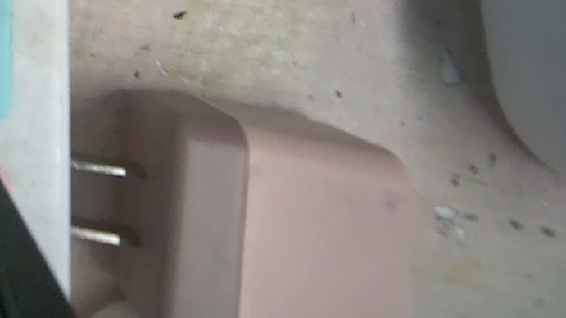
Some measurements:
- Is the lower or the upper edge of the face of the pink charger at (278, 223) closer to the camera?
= The upper edge.
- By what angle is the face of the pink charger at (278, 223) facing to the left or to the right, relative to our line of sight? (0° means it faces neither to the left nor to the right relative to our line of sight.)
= 32 degrees to the right.
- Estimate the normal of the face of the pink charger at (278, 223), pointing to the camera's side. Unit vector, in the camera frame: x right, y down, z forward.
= x=0.52, y=0.26, z=-0.81
